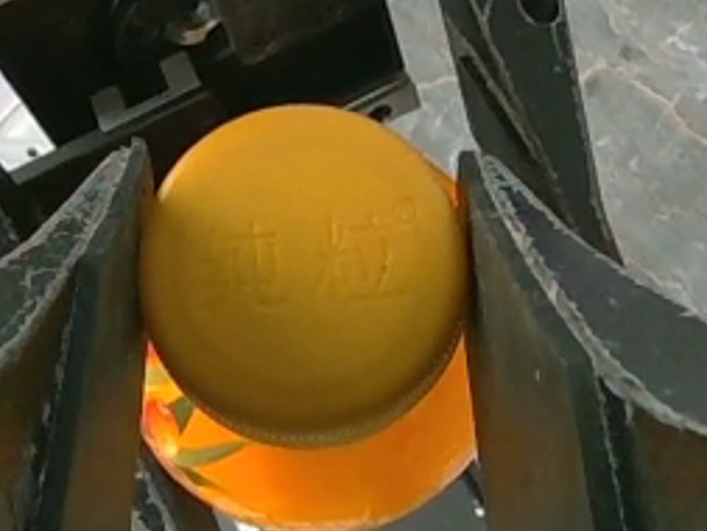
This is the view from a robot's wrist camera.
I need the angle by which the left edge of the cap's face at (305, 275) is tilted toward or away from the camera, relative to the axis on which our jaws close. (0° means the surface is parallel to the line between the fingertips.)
0 degrees

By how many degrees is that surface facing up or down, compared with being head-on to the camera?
8 degrees up

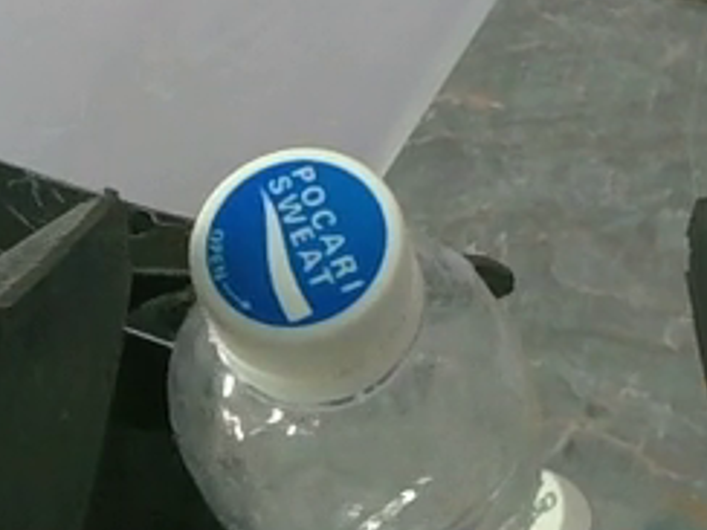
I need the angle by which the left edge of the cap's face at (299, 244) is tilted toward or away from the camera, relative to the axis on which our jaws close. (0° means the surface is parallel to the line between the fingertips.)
2 degrees toward the camera

